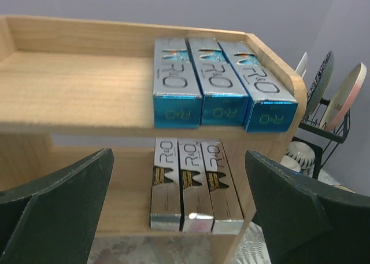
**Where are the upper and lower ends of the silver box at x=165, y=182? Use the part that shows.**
x=165, y=138 and x=165, y=230

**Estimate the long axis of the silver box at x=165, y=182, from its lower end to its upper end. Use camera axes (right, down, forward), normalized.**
[-0.06, -0.63, 0.77]

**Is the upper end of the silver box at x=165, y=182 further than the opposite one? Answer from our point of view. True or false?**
true

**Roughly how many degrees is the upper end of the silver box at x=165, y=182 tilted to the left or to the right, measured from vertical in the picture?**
0 deg

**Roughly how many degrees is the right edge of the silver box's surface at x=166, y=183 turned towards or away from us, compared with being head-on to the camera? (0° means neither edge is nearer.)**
1 deg away from us

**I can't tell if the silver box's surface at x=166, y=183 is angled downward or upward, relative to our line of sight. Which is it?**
upward

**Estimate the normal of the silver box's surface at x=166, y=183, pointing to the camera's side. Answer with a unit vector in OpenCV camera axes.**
[0.08, -0.78, -0.63]

